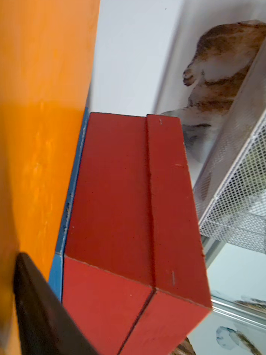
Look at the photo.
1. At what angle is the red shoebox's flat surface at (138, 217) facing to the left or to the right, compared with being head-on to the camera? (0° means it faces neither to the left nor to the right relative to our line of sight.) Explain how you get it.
Normal (right, down, forward): x=0.14, y=-0.66, z=-0.74
Result: Right by 12°
